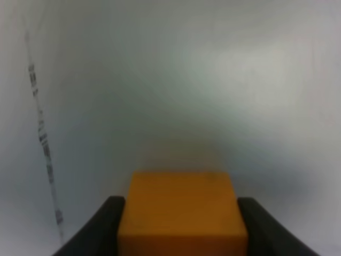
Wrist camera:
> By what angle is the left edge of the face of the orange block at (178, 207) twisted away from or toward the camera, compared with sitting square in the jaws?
2 degrees toward
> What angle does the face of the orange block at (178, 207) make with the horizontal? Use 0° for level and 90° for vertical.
89 degrees
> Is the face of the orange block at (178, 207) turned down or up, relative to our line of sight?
up
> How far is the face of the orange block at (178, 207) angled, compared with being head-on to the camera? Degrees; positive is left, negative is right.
-4
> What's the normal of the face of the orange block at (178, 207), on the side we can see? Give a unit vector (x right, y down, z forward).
(0.03, -0.95, -0.32)
